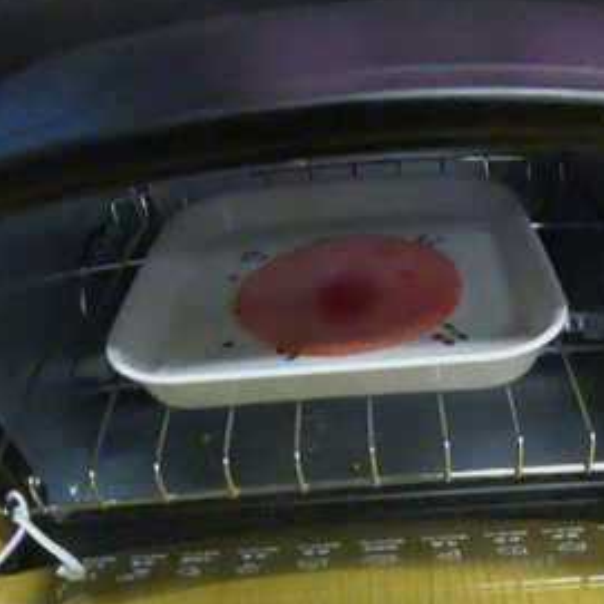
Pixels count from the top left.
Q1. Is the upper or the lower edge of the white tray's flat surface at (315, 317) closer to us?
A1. lower

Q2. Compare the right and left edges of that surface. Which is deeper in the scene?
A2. left

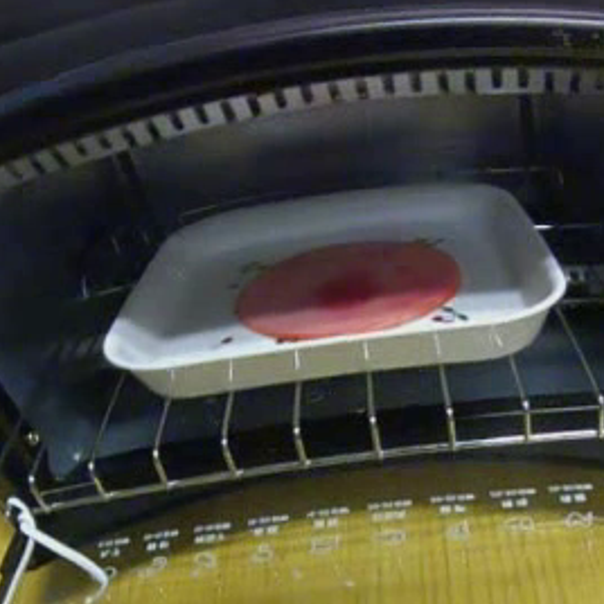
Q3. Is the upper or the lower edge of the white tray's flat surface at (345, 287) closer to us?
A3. lower

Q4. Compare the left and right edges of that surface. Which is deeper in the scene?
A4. left

